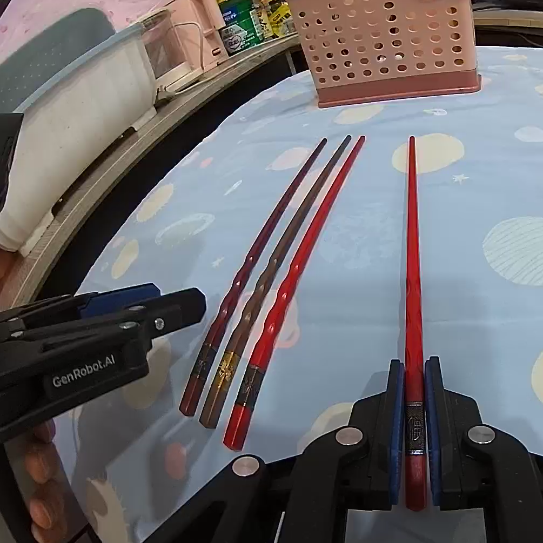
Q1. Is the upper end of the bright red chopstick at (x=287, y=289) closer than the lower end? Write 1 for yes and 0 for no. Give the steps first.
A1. Ends: upper (x=363, y=136); lower (x=231, y=449)
Axis, lower to upper (right, down, forward): [0.39, -0.78, 0.49]
Result: 0

